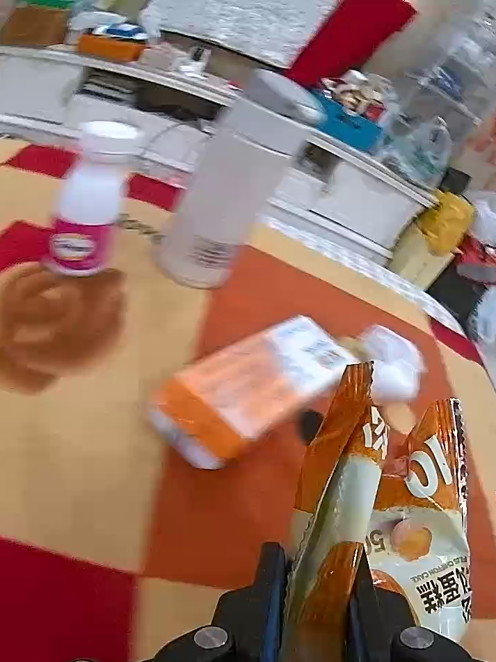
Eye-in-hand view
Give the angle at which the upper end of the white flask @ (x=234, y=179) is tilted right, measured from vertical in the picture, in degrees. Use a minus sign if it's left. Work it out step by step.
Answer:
Ends: upper (x=293, y=81); lower (x=183, y=283)
Result: 29
